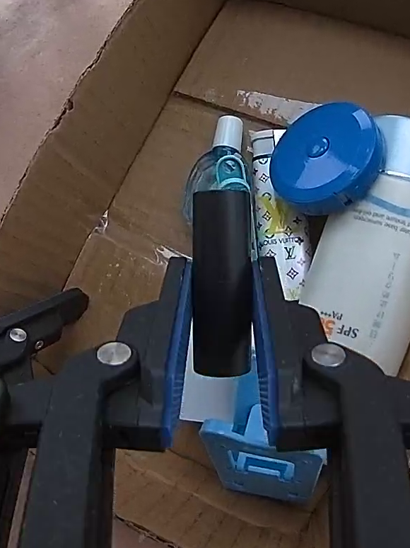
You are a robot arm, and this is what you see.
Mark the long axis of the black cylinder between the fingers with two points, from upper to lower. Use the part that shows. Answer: (221, 190) and (222, 377)
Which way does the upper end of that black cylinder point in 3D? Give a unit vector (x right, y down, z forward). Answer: [-0.01, -0.99, -0.12]
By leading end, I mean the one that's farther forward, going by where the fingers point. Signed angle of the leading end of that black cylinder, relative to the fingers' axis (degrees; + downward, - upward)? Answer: -67
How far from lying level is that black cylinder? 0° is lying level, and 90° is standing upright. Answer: 17 degrees
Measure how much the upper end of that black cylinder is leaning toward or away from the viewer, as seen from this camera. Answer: 9 degrees toward
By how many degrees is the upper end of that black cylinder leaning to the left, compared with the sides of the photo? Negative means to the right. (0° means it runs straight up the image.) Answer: 0
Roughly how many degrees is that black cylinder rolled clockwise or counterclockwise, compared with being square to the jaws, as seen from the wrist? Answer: 0 degrees
